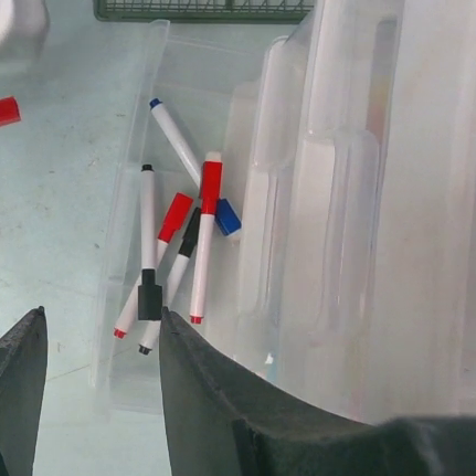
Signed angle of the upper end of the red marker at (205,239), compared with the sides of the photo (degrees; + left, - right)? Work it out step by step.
Ends: upper (214,151); lower (195,324)
Result: -7
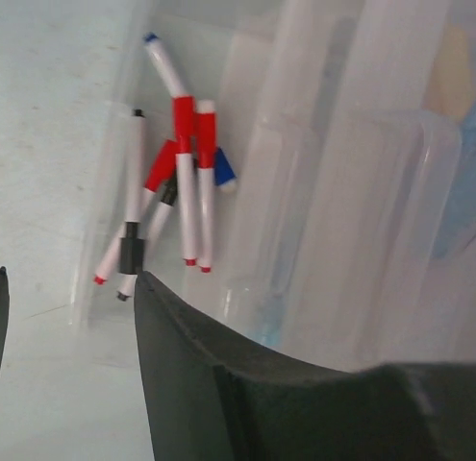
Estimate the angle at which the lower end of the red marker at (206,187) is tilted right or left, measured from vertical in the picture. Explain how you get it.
Ends: lower (207,272); upper (205,99)
Result: 0 degrees.
